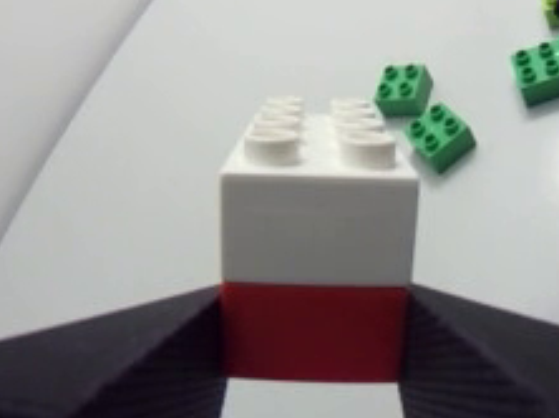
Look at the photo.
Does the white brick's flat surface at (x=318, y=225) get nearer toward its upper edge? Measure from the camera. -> Yes
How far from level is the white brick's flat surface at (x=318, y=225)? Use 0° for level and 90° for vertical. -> 57°
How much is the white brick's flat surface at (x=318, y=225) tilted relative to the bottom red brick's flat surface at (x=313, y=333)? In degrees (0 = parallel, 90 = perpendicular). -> 6°
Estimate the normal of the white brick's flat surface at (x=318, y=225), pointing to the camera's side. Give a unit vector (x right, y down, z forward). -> (-0.05, 0.29, -0.96)
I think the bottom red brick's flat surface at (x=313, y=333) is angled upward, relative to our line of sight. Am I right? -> No
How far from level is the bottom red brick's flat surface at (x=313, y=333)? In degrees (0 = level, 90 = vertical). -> 52°
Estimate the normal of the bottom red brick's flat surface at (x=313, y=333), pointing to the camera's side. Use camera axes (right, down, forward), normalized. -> (-0.05, 0.18, -0.98)
